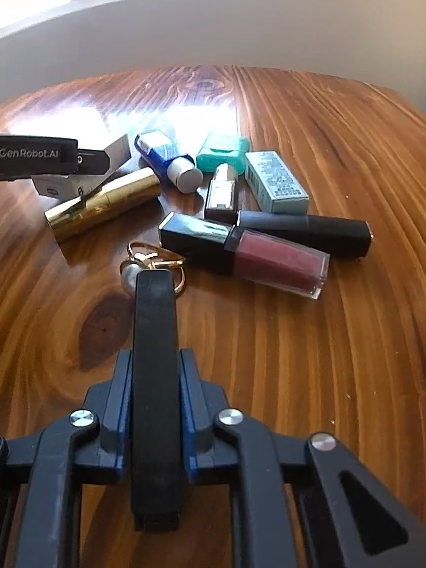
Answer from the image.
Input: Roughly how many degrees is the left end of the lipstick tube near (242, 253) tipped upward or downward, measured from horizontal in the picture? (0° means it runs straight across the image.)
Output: 17° upward.
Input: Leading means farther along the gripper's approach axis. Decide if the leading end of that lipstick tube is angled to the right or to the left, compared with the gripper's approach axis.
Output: To the left.
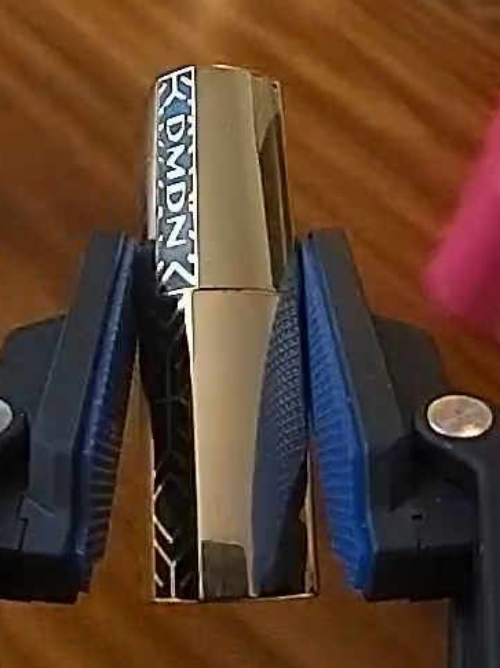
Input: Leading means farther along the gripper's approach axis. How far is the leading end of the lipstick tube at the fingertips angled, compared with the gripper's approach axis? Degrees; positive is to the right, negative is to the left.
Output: 0
